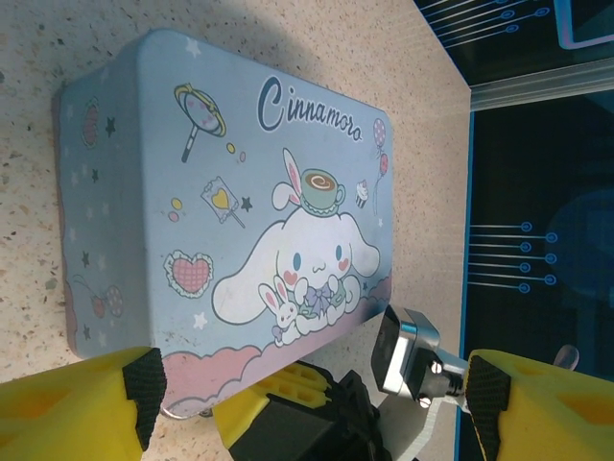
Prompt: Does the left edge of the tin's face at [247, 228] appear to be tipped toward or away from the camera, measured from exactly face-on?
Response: Toward

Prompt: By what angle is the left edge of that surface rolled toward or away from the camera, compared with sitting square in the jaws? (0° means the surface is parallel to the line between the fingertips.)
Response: Toward by 52 degrees

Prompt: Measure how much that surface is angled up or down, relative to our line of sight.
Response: Down by 3 degrees

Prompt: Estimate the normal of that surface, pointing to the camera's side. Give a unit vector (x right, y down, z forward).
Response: x=0.78, y=0.04, z=-0.62

